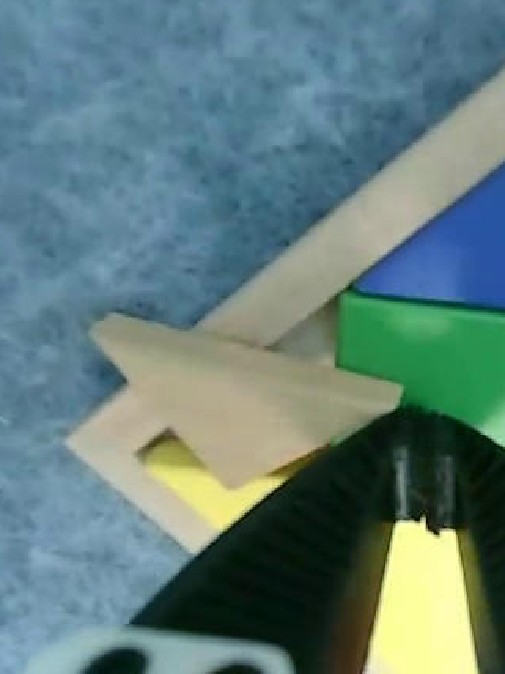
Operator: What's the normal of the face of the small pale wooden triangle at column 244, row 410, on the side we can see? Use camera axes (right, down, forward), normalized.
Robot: (-0.38, 0.50, -0.78)
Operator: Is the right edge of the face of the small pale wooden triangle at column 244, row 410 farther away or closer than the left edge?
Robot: Closer
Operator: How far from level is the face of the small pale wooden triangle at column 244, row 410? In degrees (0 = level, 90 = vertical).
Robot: 7°
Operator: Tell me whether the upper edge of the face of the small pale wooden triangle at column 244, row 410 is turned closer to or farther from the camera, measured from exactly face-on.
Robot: Closer to the camera
